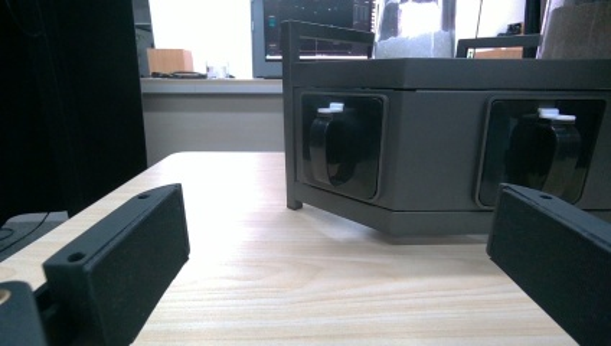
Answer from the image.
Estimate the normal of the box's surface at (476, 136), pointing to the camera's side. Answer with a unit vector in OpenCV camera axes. (0.02, 0.25, -0.97)
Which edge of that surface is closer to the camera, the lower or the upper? The upper edge
